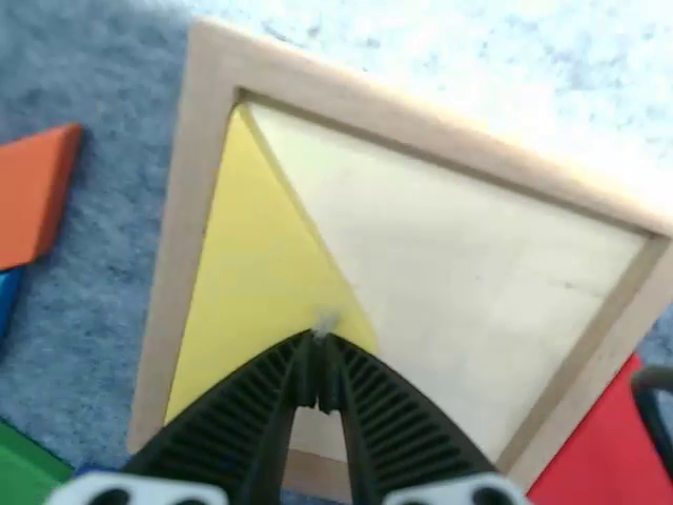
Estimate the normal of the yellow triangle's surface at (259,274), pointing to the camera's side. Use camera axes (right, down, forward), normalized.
x=0.00, y=0.49, z=-0.87
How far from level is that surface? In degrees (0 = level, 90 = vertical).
4 deg
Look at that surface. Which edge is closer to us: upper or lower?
upper
